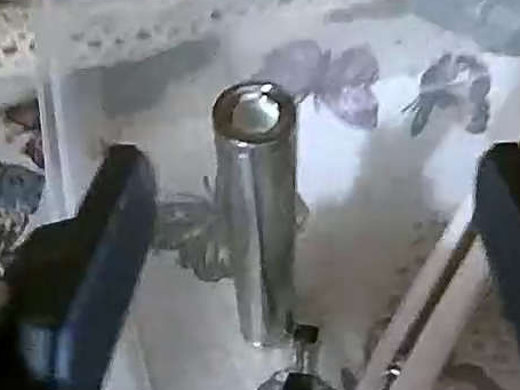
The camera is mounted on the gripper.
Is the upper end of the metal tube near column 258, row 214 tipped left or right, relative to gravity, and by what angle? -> 1° left
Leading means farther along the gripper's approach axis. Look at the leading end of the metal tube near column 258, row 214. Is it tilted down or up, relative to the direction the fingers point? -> down
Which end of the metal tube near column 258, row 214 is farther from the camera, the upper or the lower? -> lower
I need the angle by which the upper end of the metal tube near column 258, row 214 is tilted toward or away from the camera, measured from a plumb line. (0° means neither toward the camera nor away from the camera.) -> 1° away
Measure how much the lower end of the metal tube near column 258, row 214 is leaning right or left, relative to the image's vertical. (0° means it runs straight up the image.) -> 3° right
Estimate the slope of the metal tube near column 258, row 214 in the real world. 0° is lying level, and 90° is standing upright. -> 88°
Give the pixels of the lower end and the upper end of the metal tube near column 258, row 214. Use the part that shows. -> column 267, row 346 and column 252, row 81
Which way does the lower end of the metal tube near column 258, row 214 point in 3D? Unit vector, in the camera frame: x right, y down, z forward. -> x=0.03, y=0.56, z=0.83
